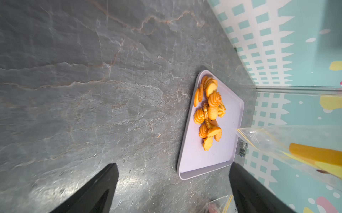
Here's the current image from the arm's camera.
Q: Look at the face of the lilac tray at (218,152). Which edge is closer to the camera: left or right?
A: the left edge
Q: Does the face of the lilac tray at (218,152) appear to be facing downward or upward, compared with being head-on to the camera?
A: downward
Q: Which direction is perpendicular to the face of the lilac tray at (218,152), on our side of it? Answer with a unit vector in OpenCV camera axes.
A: (0.67, 0.13, -0.73)
